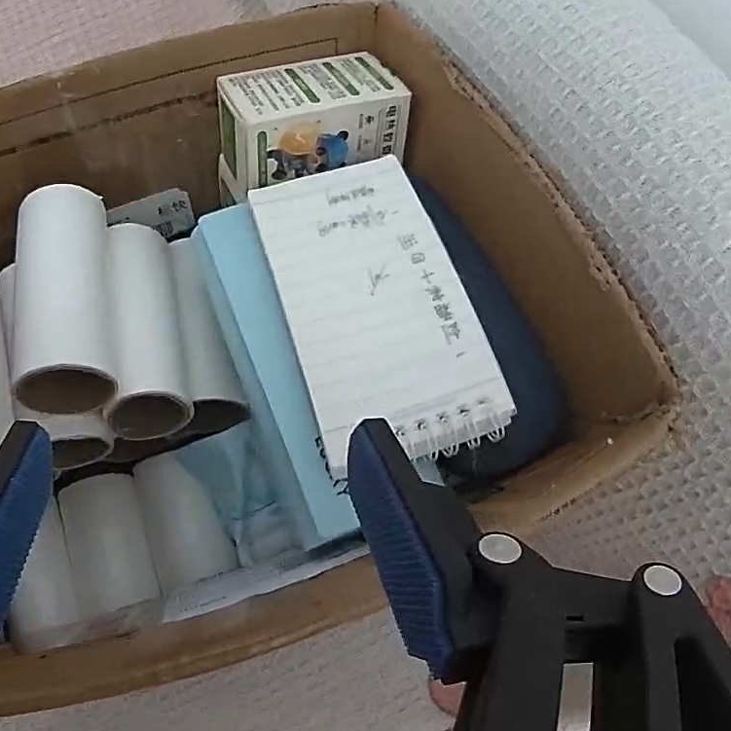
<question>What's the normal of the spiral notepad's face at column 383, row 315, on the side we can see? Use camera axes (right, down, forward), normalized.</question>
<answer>(0.06, -0.40, -0.92)</answer>
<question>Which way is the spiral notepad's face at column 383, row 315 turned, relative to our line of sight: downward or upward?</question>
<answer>Up</answer>
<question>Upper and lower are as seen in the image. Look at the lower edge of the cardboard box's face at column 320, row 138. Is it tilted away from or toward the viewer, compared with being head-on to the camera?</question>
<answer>Away</answer>
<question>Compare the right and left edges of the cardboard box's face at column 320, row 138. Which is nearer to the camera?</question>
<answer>Left</answer>
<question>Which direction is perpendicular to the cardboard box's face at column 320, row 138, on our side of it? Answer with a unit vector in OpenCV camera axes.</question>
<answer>(0.41, 0.75, -0.51)</answer>
